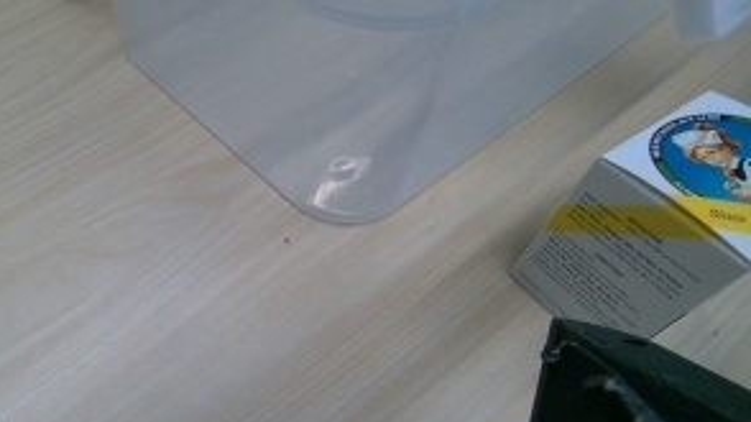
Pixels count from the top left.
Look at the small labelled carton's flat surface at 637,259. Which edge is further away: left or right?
The left edge
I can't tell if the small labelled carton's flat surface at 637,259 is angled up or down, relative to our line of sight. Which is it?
Down
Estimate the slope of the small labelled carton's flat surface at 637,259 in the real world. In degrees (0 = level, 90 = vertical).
90°
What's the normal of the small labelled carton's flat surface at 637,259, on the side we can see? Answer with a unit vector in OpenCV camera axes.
x=-0.76, y=0.41, z=-0.51
